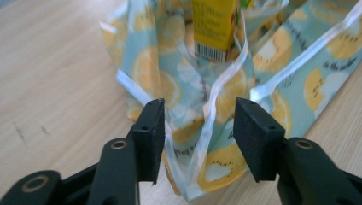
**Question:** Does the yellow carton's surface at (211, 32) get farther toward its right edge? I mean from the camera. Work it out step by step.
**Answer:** Normal (right, down, forward): x=-0.51, y=0.76, z=-0.39
Result: No.

